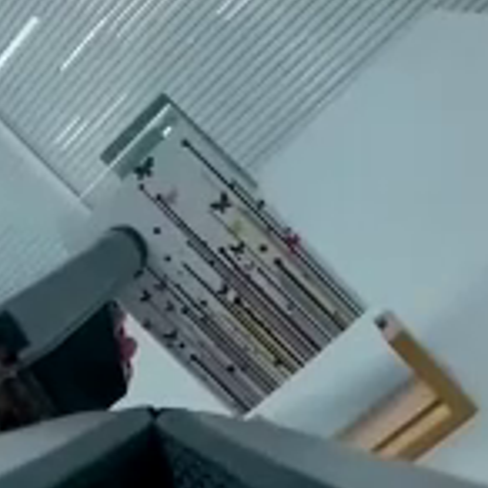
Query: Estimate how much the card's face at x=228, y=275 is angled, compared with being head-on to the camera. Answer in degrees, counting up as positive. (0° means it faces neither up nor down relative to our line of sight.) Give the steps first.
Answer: Normal (right, down, forward): x=-0.01, y=0.19, z=-0.98
Result: -14
